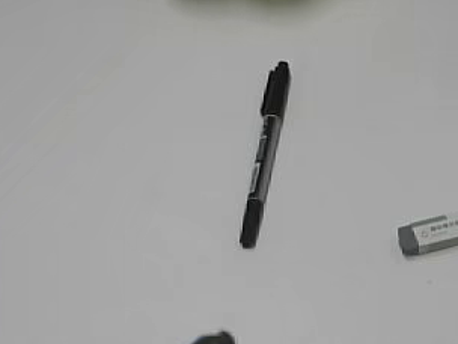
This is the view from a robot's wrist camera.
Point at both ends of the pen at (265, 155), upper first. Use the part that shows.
(282, 62) and (247, 248)
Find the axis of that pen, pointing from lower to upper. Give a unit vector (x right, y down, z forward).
x=0.17, y=-0.78, z=0.60
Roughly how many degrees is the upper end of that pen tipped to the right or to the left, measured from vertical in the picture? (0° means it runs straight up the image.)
11° right
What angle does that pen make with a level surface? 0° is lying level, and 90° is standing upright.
2°
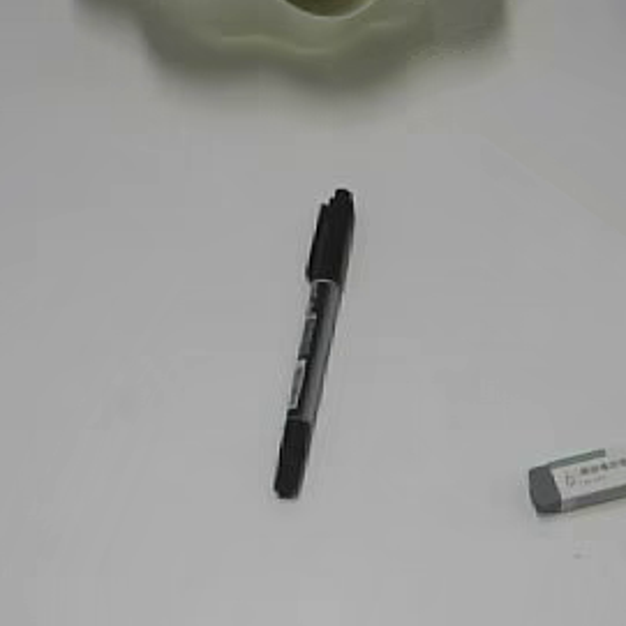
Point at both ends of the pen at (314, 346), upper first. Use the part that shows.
(343, 190) and (285, 498)
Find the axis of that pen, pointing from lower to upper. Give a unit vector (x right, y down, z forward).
x=0.16, y=-0.76, z=0.62
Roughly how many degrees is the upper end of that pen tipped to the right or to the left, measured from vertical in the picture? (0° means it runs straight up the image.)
11° right
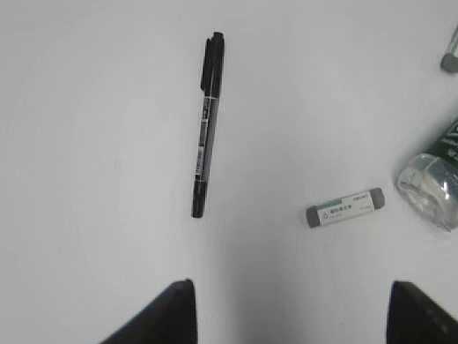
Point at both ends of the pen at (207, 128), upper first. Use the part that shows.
(217, 32) and (197, 217)
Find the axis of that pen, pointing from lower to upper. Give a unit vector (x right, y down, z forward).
x=0.11, y=-0.99, z=0.01
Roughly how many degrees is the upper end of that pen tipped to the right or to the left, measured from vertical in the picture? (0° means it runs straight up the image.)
6° right
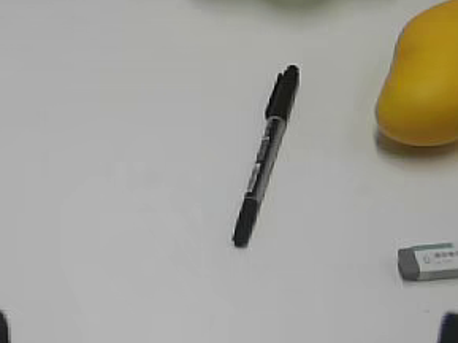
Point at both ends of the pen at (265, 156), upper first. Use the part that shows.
(293, 65) and (238, 247)
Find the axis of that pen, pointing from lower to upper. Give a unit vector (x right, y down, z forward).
x=0.24, y=-0.73, z=0.64
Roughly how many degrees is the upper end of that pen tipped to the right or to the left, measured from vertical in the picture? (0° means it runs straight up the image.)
17° right
